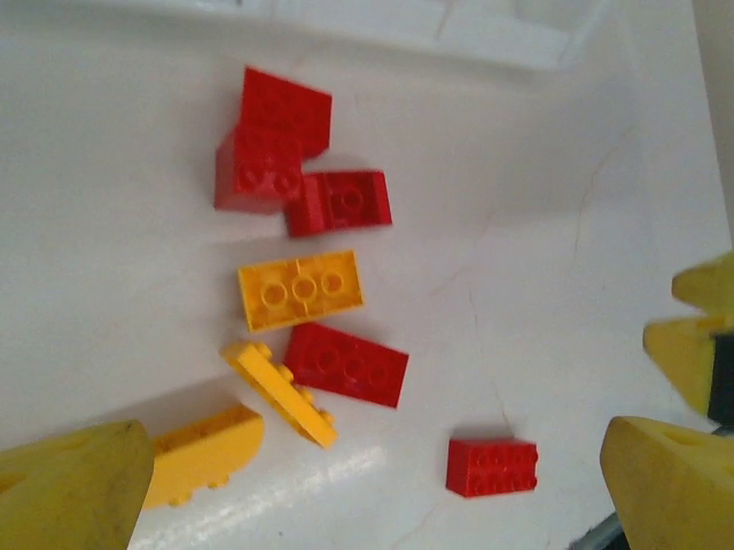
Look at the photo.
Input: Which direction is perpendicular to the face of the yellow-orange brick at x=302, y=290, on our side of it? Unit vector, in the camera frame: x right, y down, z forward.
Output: x=0.51, y=-0.07, z=-0.86
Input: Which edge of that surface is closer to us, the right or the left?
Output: left
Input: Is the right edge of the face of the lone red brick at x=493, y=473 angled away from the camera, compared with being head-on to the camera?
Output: yes
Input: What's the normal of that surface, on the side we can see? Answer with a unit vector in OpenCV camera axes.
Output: x=0.51, y=-0.13, z=-0.85
